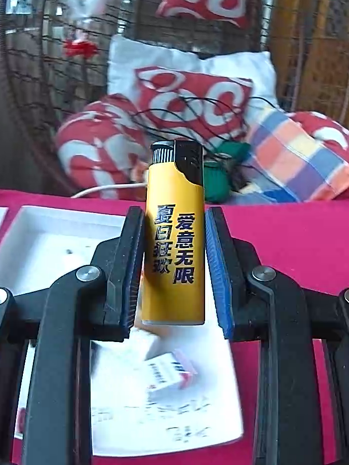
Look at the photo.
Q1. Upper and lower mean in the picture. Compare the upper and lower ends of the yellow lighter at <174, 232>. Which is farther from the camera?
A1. Upper.

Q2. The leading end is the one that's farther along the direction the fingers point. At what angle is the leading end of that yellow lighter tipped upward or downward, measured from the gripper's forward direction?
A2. Up by 48°.

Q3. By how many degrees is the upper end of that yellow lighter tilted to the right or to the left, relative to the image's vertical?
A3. Right by 1°.

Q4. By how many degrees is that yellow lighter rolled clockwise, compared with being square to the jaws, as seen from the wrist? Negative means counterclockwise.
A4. 1

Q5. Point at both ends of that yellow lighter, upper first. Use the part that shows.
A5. <175, 139> and <173, 325>

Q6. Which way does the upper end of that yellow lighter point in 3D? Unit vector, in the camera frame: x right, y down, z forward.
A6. [0.01, -0.98, 0.18]

